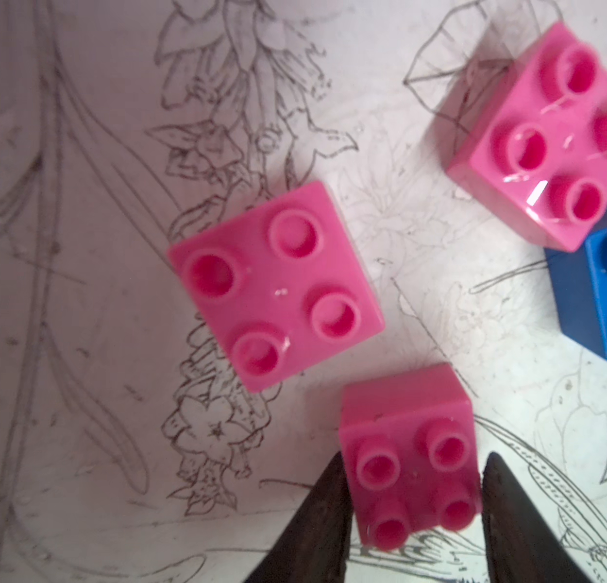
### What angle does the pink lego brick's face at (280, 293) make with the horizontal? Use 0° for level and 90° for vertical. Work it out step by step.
Normal (right, down, forward): (-0.16, 0.23, -0.96)
Up: (-0.16, 0.22, -0.96)
Result: 0°

